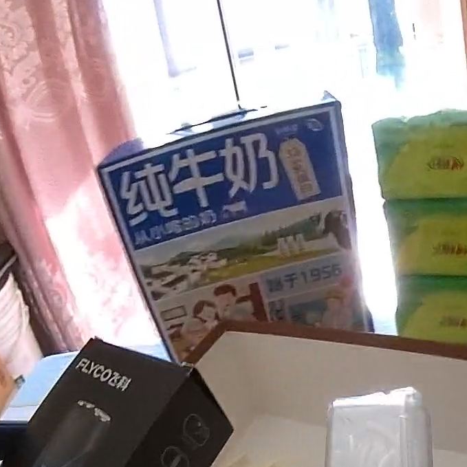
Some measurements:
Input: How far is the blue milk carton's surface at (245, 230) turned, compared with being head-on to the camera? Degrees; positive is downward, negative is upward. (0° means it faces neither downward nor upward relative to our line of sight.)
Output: 21
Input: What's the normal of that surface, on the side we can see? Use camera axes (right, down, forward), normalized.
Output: (-0.01, 0.36, -0.93)
